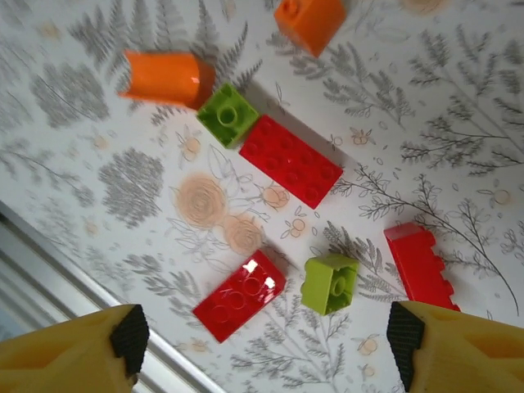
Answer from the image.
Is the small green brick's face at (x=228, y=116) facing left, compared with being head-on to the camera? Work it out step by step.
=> Normal (right, down, forward): x=-0.18, y=0.13, z=-0.97
Result: yes
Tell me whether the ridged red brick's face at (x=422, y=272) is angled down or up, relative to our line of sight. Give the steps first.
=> Normal (right, down, forward): x=-0.23, y=0.09, z=-0.97
Result: down
